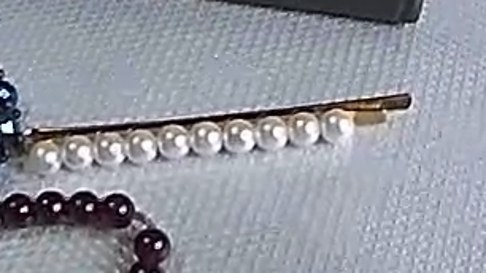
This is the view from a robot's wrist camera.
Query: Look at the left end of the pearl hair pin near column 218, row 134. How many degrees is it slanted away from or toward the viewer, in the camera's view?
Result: 0°.
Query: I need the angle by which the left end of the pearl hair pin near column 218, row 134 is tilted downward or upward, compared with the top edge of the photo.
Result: 6° downward.
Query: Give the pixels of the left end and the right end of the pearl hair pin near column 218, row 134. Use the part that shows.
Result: column 22, row 154 and column 413, row 111
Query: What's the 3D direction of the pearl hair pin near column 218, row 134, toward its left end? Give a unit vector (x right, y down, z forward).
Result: x=-0.99, y=0.11, z=-0.03
